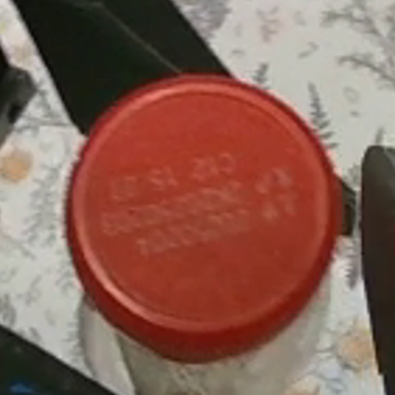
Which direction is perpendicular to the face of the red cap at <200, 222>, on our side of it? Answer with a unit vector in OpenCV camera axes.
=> (-0.04, -0.25, -0.97)
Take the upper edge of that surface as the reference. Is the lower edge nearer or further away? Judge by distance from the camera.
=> nearer
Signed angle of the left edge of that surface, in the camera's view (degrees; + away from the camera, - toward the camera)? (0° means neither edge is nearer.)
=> 2
